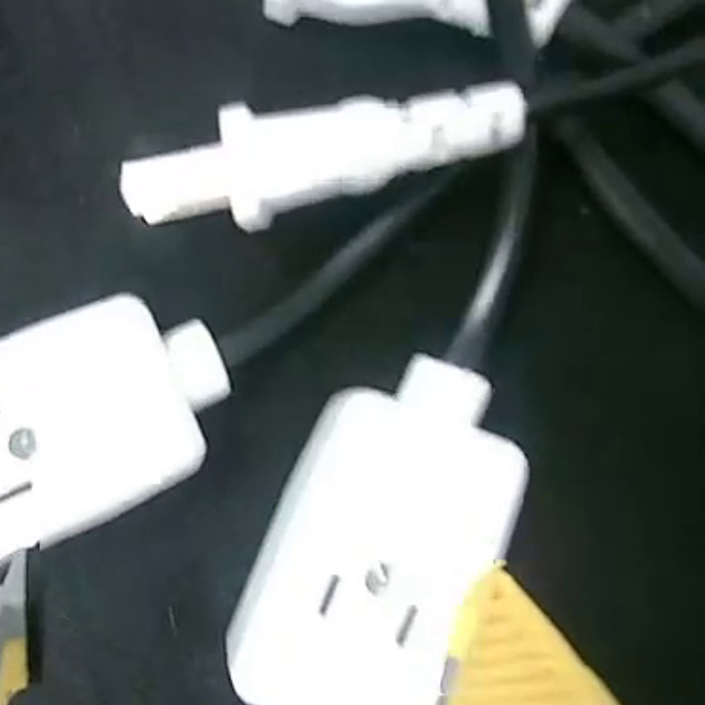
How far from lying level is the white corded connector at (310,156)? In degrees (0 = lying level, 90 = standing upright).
2°

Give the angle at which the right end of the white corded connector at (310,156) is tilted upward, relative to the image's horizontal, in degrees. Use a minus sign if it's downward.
12

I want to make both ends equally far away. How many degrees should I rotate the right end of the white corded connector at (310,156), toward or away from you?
Turn it 12° toward me

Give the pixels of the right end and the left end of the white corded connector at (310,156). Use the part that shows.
(525,111) and (122,196)

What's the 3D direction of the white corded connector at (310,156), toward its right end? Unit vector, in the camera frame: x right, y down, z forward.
x=0.96, y=-0.17, z=0.21

